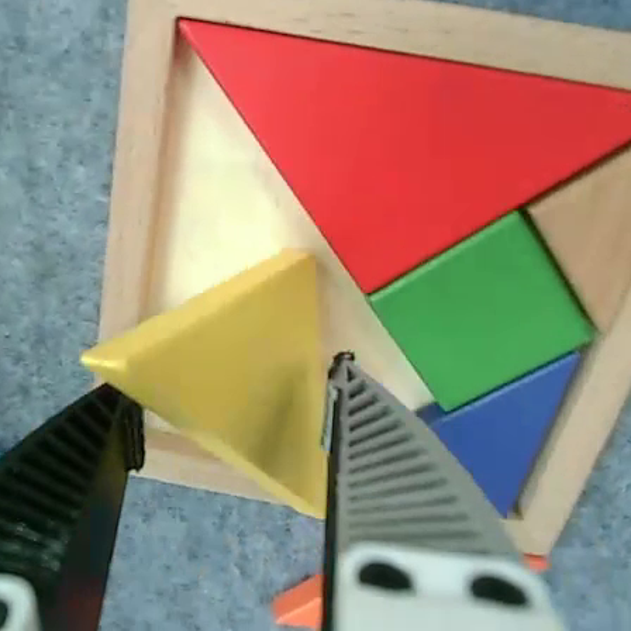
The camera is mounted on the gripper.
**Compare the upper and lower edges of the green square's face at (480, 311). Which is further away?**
the lower edge

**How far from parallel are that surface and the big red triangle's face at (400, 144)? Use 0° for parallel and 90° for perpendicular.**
3°

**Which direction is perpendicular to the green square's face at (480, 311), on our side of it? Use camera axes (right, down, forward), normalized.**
(0.07, 0.45, -0.89)

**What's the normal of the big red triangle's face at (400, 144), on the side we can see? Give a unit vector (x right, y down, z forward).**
(0.08, 0.41, -0.91)

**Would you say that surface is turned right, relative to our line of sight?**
yes

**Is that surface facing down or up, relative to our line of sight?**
down

